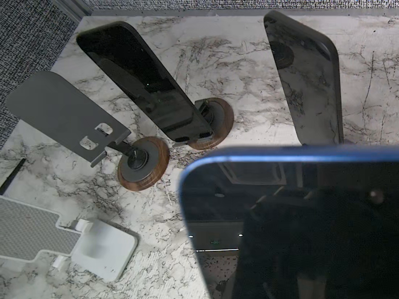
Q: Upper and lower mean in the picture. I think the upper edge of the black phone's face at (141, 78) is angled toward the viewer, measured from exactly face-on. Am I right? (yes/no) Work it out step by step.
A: Normal (right, down, forward): [-0.30, 0.73, -0.62]
Result: Yes.
